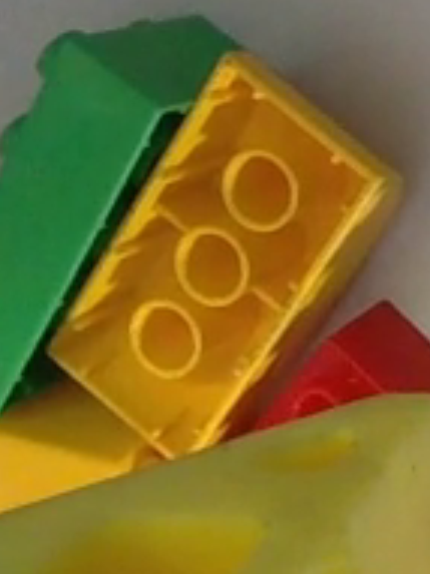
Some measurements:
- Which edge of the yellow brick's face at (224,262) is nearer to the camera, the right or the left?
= right
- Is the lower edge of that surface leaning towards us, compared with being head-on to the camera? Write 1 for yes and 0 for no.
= 0
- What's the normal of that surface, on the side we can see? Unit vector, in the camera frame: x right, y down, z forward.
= [-0.61, 0.25, -0.76]
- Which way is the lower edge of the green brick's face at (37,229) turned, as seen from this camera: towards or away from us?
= away
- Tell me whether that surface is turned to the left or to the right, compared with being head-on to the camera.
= left
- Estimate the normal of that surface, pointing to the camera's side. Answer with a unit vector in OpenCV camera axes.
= [-0.55, 0.31, -0.77]
